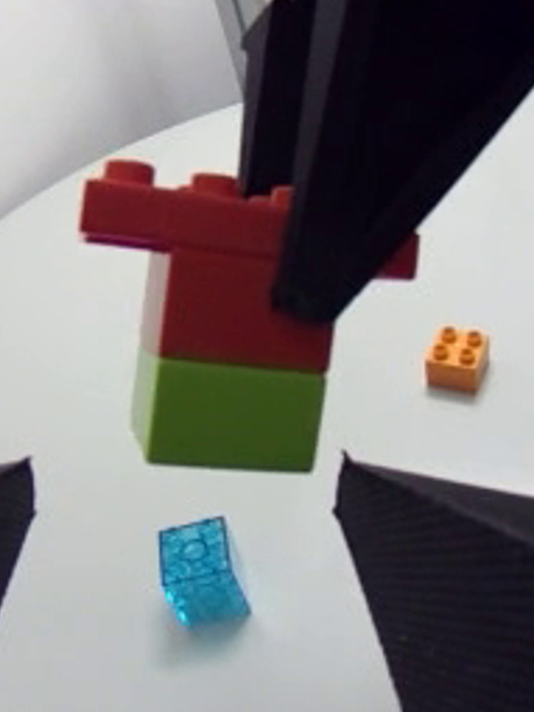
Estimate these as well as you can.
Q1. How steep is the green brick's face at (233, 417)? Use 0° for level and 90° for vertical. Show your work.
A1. Normal (right, down, forward): x=0.26, y=0.15, z=-0.95
Up: x=-0.22, y=-0.76, z=-0.62
Result: 65°.

